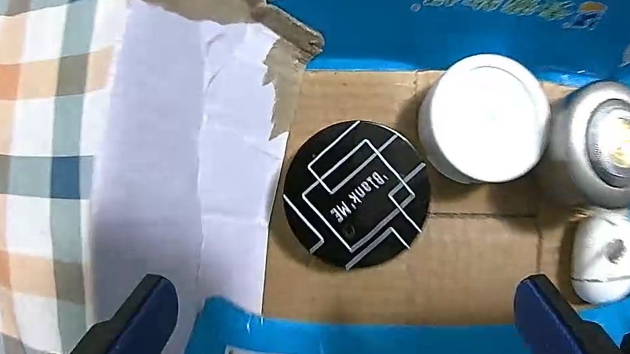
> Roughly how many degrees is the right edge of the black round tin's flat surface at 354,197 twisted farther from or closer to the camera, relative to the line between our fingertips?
4 degrees farther from the camera
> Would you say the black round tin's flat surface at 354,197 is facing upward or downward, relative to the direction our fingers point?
Upward
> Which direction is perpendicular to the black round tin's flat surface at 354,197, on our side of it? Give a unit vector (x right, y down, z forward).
x=0.02, y=-0.01, z=-1.00
